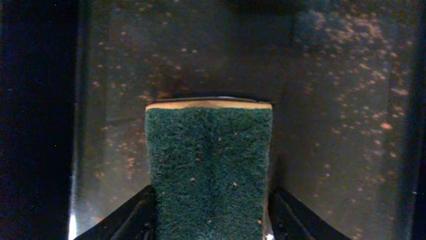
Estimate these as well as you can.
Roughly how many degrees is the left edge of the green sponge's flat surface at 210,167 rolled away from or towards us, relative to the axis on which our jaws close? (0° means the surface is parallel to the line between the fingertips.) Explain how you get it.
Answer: Normal (right, down, forward): x=-0.03, y=0.04, z=-1.00
Line between the fingertips: x=1.00, y=0.01, z=-0.01
Result: 1° away from us
